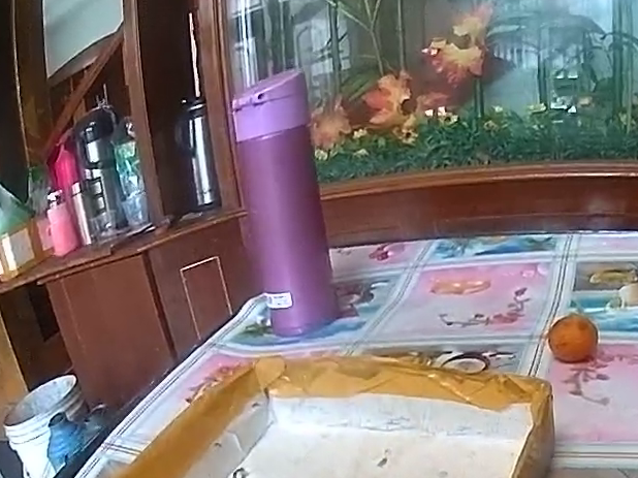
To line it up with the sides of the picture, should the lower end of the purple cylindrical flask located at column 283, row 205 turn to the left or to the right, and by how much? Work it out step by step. Ends: lower column 307, row 334; upper column 267, row 76
Result: Turn it 9° left.
